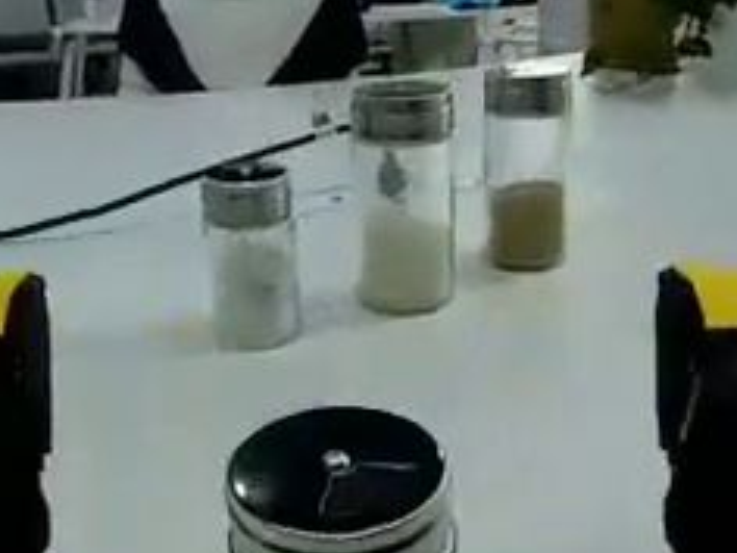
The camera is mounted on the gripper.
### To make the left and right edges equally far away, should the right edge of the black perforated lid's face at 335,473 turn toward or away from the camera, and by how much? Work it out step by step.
Normal (right, down, forward): (0.00, -0.90, -0.44)
Result: Turn it 2 degrees away from the camera.

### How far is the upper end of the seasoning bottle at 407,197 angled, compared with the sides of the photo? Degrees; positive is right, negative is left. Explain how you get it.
Ends: upper 401,81; lower 411,313
Result: -2

